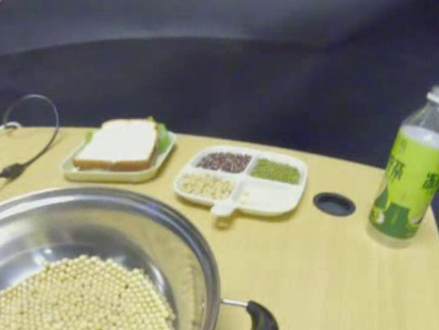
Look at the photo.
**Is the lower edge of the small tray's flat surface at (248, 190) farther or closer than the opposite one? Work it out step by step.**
Normal (right, down, forward): x=0.04, y=-0.88, z=-0.47
Result: closer

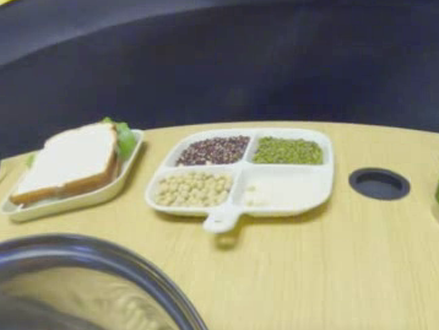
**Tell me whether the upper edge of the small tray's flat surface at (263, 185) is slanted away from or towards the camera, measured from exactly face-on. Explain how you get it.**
Normal (right, down, forward): x=-0.15, y=-0.86, z=-0.49
Result: away from the camera

